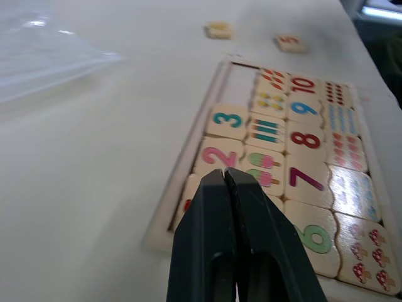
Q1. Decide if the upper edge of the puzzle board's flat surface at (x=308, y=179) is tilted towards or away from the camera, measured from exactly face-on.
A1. away

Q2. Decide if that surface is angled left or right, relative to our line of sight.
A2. right

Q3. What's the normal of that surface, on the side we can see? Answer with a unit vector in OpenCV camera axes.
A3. x=0.09, y=-0.66, z=-0.74

